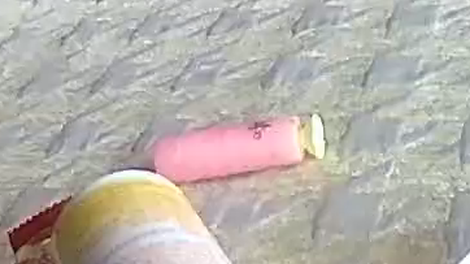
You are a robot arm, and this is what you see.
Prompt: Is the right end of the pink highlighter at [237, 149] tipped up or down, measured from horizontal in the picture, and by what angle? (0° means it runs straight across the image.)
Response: Up by 9°

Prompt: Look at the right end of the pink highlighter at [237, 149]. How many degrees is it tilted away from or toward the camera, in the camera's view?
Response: Toward by 15°

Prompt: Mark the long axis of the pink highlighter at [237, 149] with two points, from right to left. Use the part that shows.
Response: [324, 137] and [152, 164]

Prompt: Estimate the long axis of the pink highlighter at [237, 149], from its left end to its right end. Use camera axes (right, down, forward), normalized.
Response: x=0.96, y=-0.13, z=-0.26

